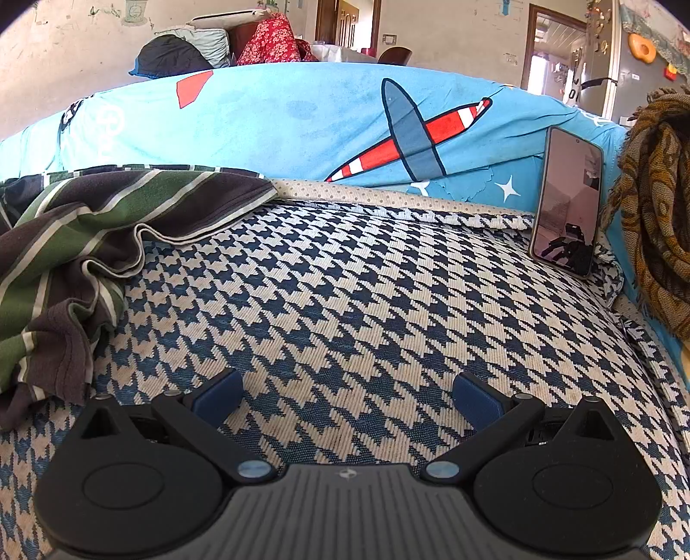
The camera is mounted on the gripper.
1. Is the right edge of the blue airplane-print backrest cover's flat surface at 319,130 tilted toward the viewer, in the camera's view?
yes
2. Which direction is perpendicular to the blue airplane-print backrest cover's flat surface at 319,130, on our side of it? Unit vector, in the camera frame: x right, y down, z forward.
x=-0.17, y=0.23, z=-0.96
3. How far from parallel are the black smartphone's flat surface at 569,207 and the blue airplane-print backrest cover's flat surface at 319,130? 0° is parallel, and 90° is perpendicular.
15°
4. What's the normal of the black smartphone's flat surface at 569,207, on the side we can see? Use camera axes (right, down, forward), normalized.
x=-0.23, y=-0.03, z=-0.97
